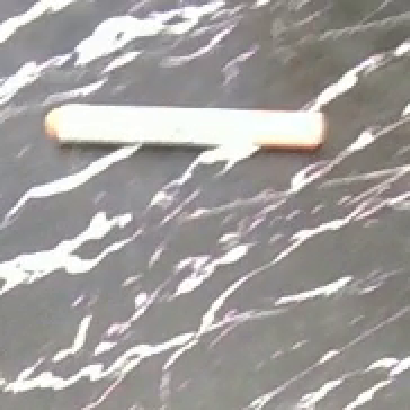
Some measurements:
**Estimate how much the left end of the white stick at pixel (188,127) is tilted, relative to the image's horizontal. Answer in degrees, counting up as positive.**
2

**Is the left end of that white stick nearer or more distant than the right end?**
more distant

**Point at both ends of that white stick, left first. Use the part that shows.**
(46,122) and (325,132)

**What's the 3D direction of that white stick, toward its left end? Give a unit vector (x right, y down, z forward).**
[-0.93, -0.03, 0.37]

